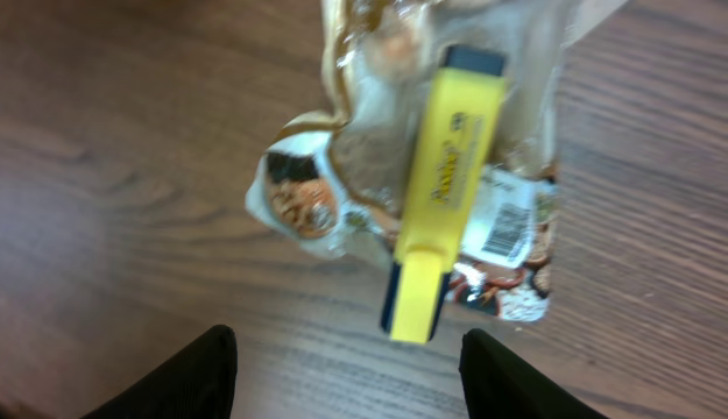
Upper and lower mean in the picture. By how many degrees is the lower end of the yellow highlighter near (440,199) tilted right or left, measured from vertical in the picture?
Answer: 13° left
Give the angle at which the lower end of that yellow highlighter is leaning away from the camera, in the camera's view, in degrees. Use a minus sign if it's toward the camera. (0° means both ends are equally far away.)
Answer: 9
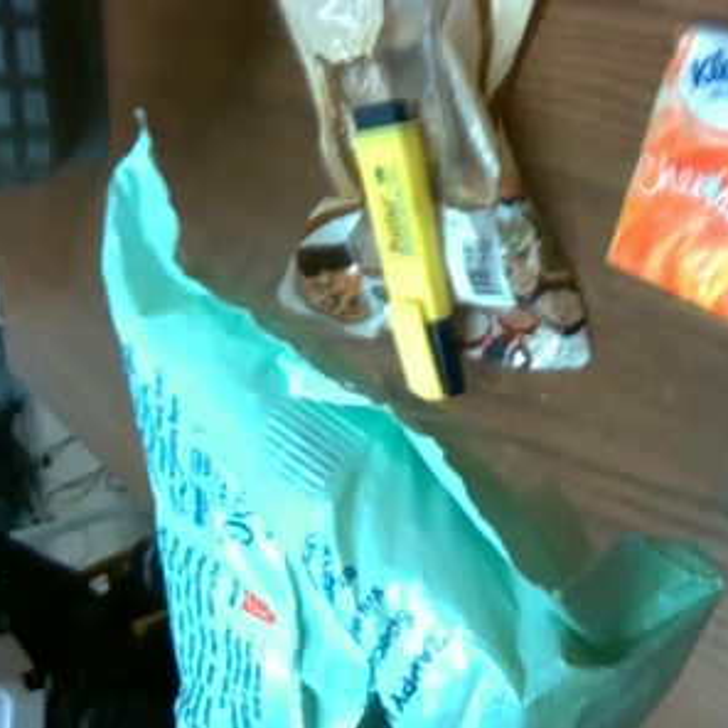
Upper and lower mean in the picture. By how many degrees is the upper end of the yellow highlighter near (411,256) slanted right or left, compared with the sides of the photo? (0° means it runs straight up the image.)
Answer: 10° left
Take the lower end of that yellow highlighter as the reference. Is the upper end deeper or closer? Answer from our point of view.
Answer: closer
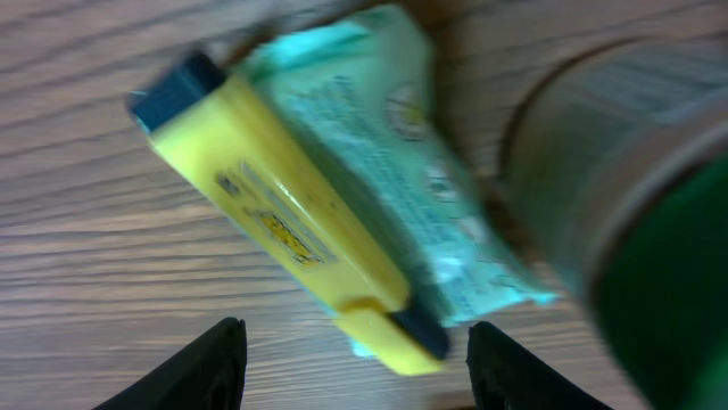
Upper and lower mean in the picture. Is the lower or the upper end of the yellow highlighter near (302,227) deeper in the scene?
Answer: the lower end
